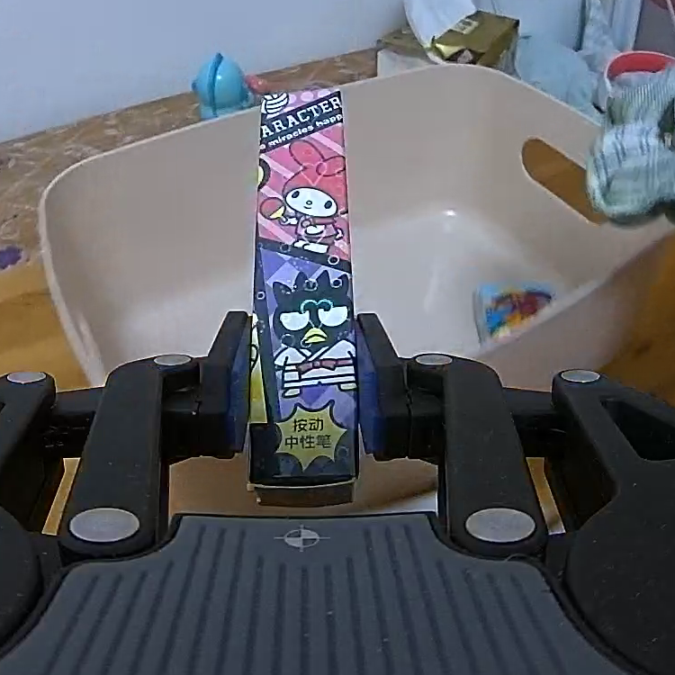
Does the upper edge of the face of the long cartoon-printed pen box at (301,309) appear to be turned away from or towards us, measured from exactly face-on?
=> away
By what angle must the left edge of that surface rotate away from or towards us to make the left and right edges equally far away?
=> turn it towards us by 4°
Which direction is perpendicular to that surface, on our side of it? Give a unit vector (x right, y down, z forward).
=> x=-0.01, y=-0.31, z=-0.95
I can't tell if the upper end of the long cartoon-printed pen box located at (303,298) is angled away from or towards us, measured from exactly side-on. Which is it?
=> away
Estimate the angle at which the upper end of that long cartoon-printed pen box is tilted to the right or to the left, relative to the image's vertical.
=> left by 2°
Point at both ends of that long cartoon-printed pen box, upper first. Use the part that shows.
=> (294,91) and (312,504)
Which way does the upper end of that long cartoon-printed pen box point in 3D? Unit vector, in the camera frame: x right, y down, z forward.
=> x=-0.06, y=-0.95, z=0.31
